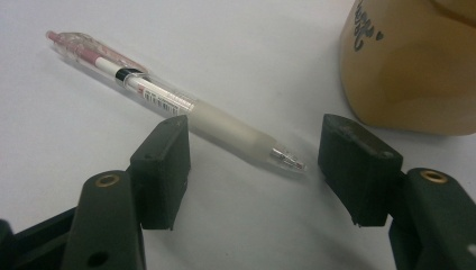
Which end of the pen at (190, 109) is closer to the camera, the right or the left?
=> The right end.
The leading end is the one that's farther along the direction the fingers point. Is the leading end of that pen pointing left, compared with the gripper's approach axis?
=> Yes.
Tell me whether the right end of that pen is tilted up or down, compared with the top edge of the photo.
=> Down.
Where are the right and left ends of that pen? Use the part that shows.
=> (303, 172) and (48, 30)
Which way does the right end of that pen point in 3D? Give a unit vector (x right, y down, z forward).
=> x=0.86, y=0.47, z=-0.20
